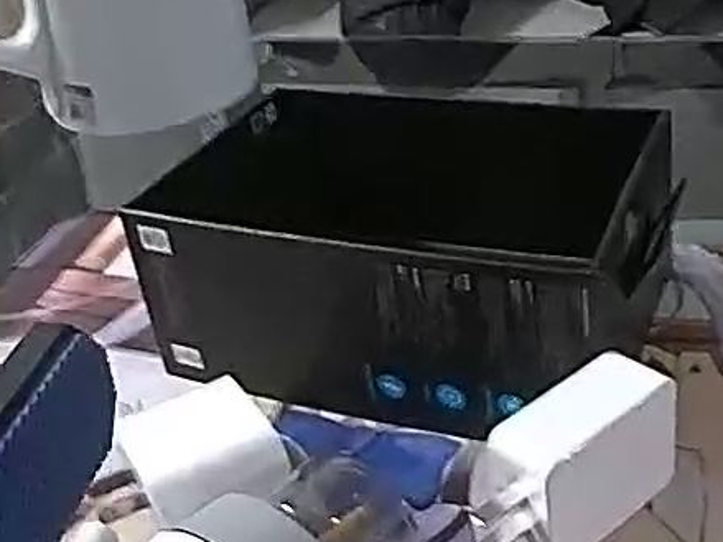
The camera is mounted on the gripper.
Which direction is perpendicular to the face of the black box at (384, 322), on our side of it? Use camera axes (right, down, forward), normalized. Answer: x=-0.43, y=0.52, z=-0.74
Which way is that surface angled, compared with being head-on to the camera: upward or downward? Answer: down
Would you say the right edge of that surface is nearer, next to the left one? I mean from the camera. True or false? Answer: true
